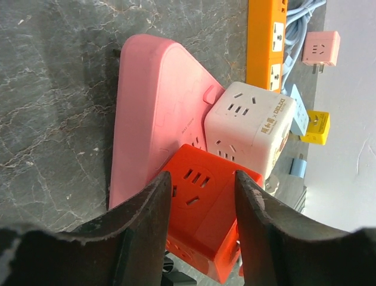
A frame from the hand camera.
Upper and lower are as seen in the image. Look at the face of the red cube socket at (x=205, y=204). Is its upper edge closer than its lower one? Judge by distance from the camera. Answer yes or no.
no
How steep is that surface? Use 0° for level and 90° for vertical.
77°
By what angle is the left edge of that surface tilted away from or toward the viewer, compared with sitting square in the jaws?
away from the viewer by 6°
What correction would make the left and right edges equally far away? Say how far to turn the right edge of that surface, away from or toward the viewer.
turn it away from the viewer by 7°
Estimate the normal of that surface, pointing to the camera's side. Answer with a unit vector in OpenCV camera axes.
[-0.16, -0.62, -0.77]
